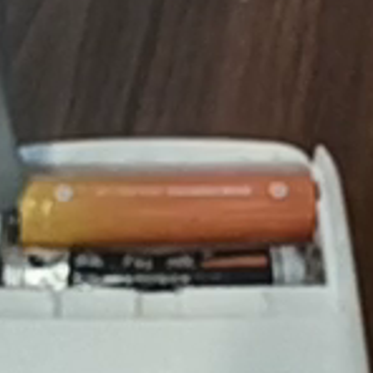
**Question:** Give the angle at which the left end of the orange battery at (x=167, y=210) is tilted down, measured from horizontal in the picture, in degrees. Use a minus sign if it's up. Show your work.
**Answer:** Ends: left (x=18, y=213); right (x=316, y=205)
Result: 2

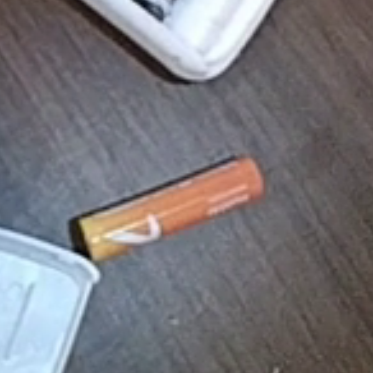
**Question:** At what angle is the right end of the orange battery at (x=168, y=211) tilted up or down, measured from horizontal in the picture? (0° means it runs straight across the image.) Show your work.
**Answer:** Ends: right (x=260, y=172); left (x=75, y=245)
Result: Up by 22°.

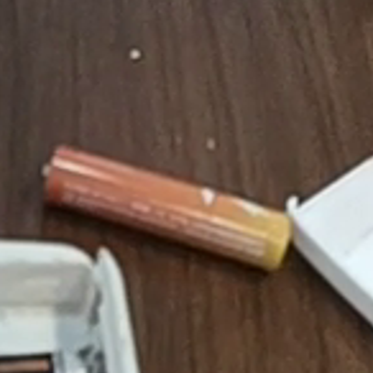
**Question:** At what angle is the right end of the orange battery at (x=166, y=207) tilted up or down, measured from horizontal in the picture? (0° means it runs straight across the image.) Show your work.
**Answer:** Ends: right (x=288, y=246); left (x=44, y=169)
Result: Down by 18°.

